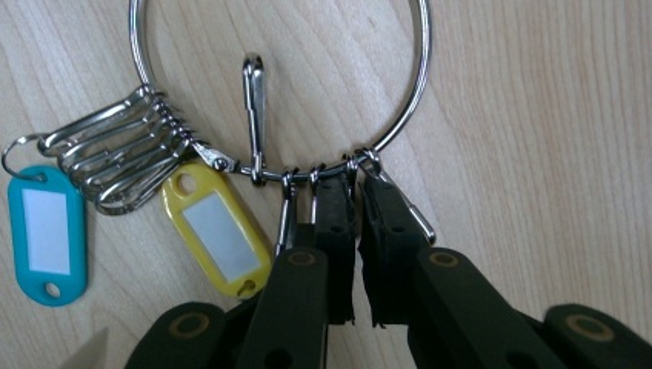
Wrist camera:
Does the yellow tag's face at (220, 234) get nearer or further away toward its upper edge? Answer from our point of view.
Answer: nearer
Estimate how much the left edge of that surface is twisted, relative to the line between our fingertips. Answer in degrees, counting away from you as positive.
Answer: -4
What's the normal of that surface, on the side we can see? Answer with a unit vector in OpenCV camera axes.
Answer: x=0.07, y=0.17, z=-0.98
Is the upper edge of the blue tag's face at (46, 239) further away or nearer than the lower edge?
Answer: nearer
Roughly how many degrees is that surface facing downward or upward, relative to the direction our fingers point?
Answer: upward by 6°
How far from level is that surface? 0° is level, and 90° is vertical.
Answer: 1°
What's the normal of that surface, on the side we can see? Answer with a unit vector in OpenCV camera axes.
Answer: x=0.05, y=0.20, z=-0.98
